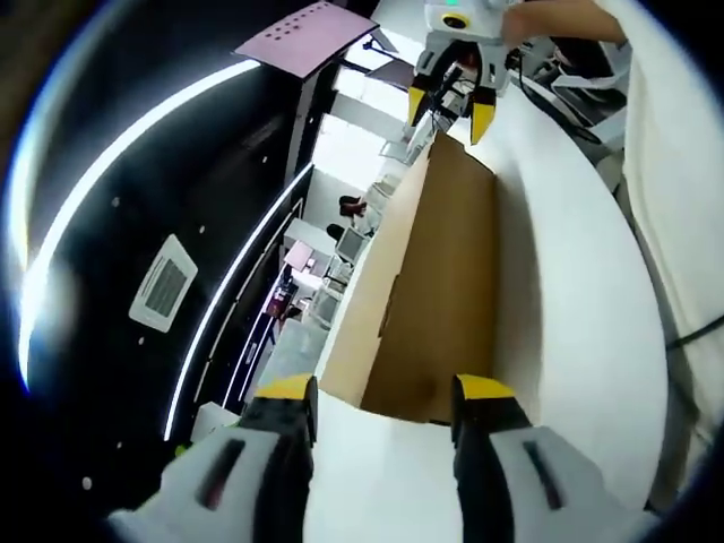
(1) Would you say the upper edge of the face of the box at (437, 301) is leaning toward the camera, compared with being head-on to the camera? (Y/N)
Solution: N
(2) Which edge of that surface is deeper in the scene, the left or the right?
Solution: Right.
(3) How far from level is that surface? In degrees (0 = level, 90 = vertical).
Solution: 85 degrees.
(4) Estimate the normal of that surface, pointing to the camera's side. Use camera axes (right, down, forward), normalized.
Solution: (0.39, -0.35, -0.85)
